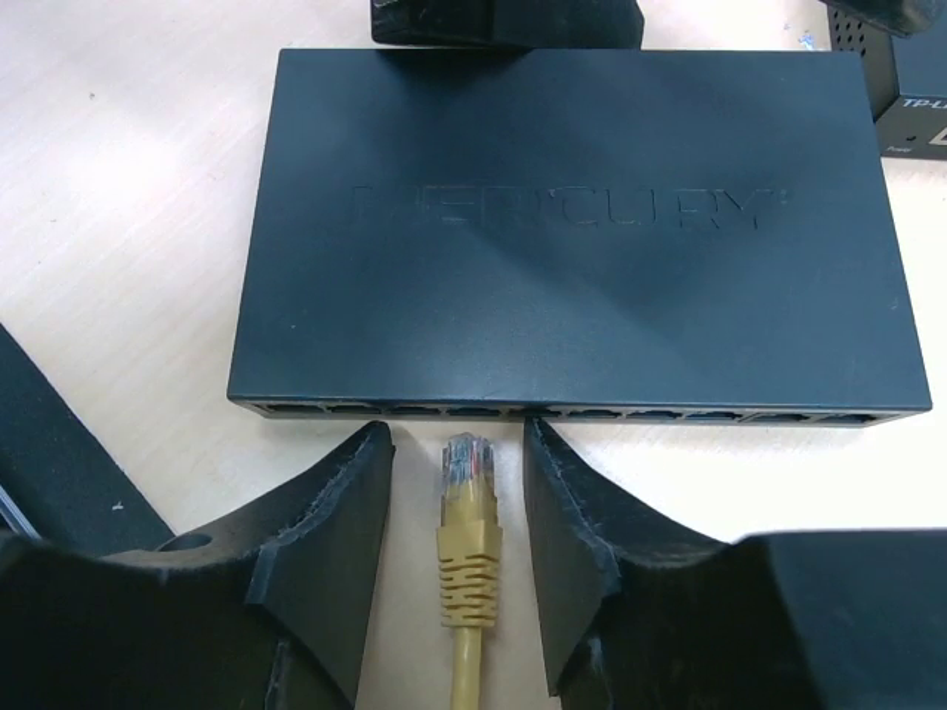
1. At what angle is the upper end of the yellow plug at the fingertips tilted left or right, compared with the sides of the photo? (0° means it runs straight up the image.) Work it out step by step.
Ends: upper (x=471, y=434); lower (x=467, y=709)
Result: Right by 1 deg.
